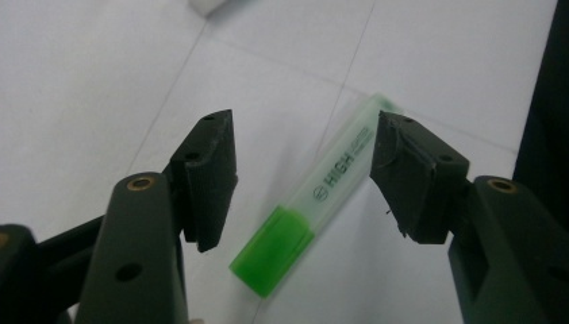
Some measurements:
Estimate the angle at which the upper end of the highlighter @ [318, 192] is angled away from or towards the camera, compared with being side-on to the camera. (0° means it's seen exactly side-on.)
9° away

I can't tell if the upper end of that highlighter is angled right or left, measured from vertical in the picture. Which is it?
right

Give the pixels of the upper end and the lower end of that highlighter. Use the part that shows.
[388, 99] and [248, 286]

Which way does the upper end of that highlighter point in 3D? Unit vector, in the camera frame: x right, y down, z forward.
[0.61, -0.78, 0.14]

